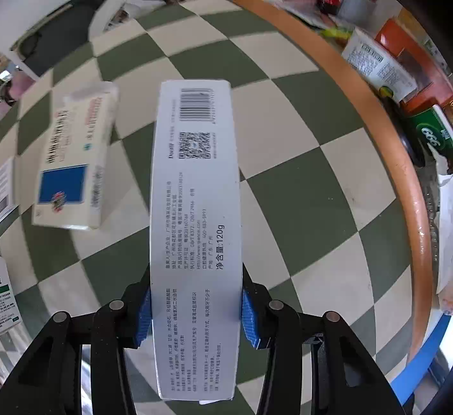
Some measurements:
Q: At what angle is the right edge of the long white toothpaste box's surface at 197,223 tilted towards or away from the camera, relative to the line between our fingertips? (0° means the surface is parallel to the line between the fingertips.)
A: Towards by 1°.
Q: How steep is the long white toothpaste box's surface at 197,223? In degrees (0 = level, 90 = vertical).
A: 5°.
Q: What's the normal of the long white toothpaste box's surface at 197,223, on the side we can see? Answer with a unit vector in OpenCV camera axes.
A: x=0.14, y=-0.17, z=-0.97
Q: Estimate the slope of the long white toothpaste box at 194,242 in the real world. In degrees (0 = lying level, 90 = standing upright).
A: 3°.
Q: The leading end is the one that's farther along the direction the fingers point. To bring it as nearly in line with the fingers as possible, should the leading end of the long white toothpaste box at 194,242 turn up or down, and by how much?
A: Turn it down by 67°.
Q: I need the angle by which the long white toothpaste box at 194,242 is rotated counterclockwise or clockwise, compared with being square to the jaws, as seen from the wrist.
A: 0°.
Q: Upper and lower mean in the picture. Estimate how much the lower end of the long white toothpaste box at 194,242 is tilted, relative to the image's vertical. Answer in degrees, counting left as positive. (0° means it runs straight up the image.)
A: 0
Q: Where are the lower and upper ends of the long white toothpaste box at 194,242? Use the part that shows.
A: 195,404 and 194,79
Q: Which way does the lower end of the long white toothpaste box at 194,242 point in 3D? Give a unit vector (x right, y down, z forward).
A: x=0.03, y=0.98, z=-0.18
